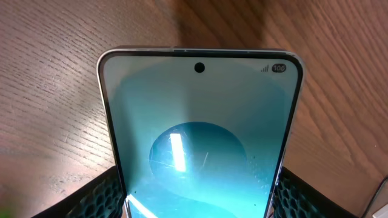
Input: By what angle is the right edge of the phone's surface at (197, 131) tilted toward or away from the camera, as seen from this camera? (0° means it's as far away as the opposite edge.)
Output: Toward by 2°.
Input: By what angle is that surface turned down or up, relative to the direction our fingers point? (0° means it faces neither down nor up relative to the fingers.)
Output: Up by 2°.
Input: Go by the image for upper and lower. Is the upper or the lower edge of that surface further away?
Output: Lower.
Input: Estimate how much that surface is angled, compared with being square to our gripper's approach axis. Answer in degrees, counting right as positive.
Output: -2
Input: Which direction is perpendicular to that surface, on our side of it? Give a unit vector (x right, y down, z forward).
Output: [-0.04, 0.41, -0.91]
